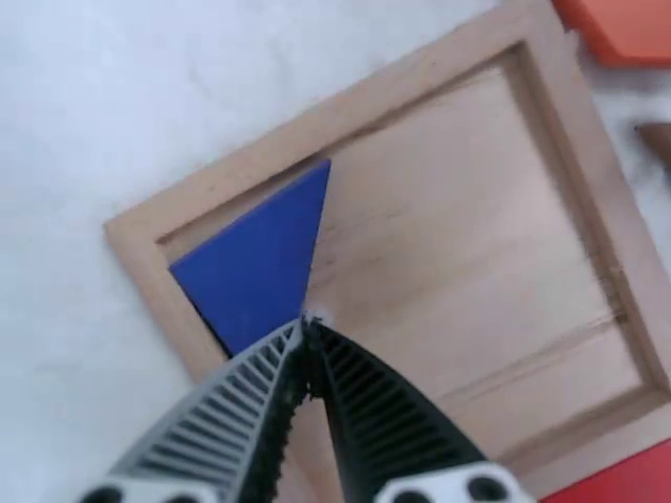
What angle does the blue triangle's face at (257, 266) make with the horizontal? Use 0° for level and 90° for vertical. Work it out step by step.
Normal (right, down, forward): [0.01, 0.08, -1.00]
Up: [0.03, 0.13, -0.99]
Result: 3 degrees
